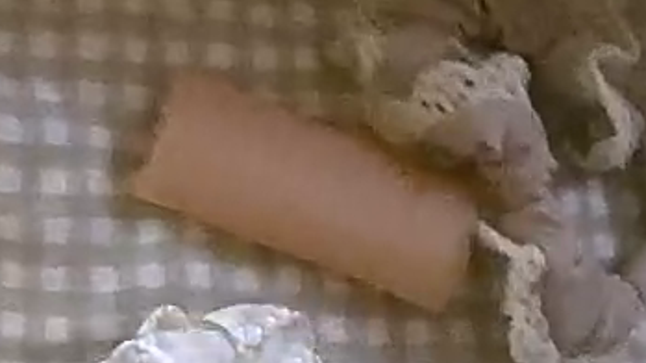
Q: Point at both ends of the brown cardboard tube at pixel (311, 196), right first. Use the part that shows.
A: (469, 264) and (152, 129)
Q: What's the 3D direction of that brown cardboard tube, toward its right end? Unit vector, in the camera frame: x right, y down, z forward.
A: x=0.92, y=0.39, z=0.06
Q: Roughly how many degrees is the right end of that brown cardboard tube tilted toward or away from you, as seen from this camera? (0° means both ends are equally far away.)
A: Away by 3°.
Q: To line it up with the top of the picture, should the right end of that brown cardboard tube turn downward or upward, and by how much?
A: Turn it up by 23°.
